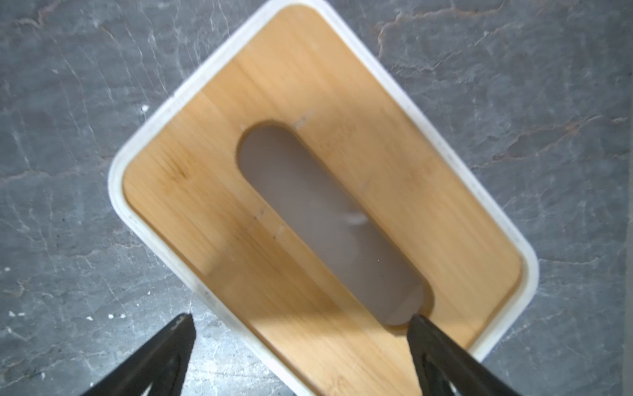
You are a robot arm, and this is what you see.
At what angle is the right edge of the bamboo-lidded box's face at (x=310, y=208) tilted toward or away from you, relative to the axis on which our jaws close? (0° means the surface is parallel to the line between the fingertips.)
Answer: away by 5°
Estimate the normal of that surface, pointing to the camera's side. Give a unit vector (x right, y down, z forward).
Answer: [0.14, 0.02, -0.99]
